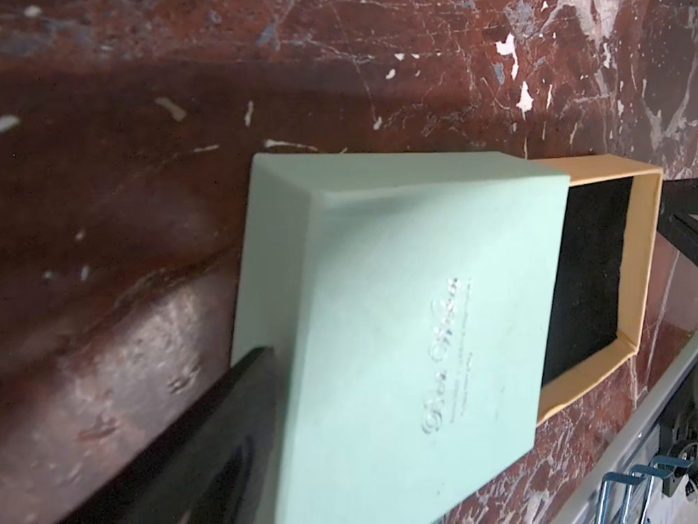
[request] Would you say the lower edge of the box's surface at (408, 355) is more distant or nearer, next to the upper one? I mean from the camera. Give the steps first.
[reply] Normal (right, down, forward): x=0.50, y=0.35, z=-0.80
Result: More distant
